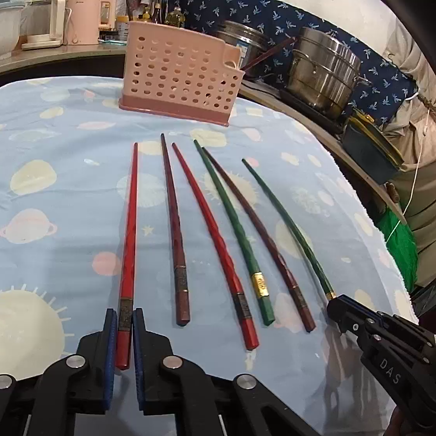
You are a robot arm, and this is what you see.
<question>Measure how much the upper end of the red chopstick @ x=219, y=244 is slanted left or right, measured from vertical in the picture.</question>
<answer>Left by 21 degrees.</answer>
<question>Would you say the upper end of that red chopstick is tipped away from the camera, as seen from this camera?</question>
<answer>Yes.</answer>
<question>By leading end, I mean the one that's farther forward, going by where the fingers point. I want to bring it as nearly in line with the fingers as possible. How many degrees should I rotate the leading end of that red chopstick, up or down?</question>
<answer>Turn it down by 39 degrees.</answer>
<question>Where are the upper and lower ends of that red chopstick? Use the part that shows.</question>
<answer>x=172, y=143 and x=253, y=349</answer>
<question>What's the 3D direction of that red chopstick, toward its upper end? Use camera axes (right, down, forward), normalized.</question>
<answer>[-0.33, -0.72, 0.61]</answer>
